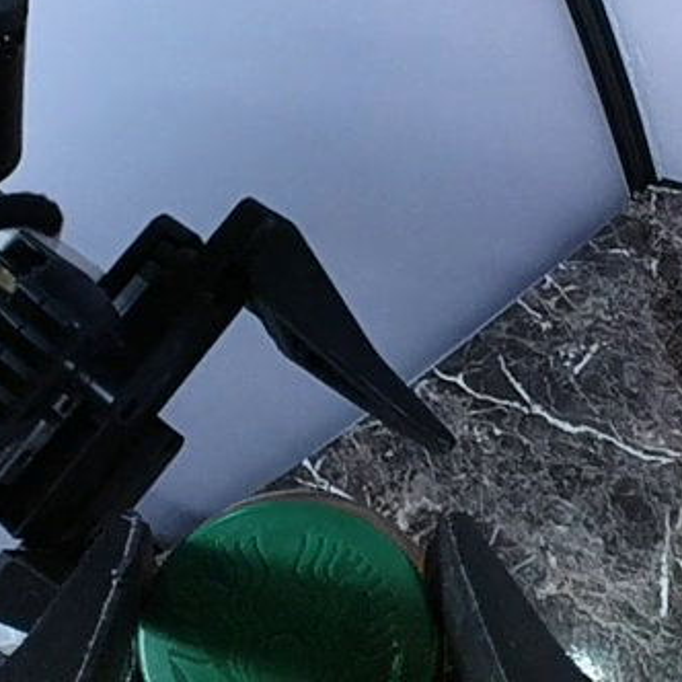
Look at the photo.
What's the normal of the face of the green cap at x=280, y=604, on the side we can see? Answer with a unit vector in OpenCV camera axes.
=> (-0.19, -0.36, -0.92)
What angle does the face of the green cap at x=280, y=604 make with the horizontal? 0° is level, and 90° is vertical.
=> 32 degrees
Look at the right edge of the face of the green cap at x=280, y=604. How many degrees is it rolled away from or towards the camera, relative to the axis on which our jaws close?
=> towards by 14 degrees
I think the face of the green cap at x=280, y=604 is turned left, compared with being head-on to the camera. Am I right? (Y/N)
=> Y
